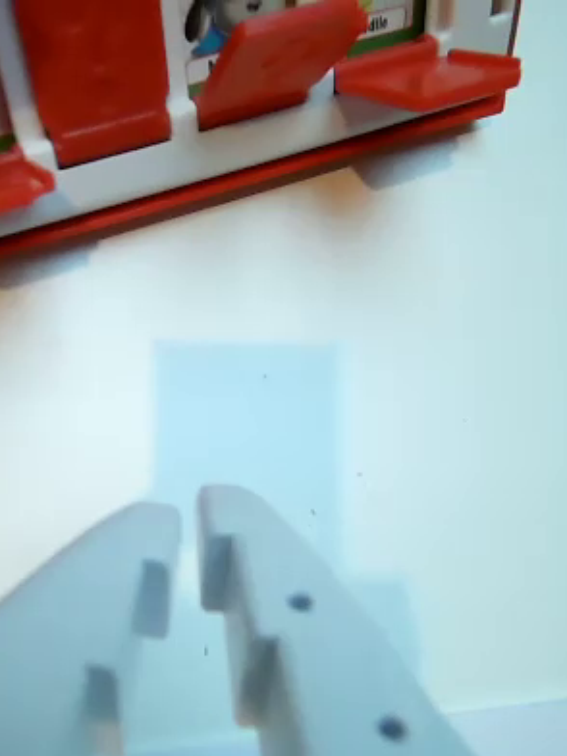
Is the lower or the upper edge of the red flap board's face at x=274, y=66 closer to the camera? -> The upper edge.
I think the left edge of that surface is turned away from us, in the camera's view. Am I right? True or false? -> False.
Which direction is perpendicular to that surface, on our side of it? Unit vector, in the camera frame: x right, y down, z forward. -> [0.26, 0.97, -0.04]
